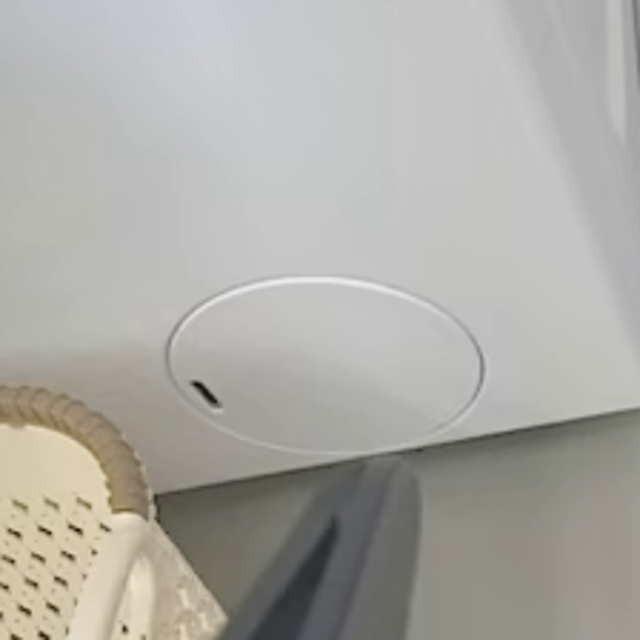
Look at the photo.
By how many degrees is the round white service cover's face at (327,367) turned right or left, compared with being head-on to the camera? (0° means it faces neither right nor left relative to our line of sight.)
left by 5 degrees
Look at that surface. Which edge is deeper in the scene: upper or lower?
the lower edge
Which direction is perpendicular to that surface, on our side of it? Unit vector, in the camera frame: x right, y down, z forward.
[-0.05, 0.81, -0.59]
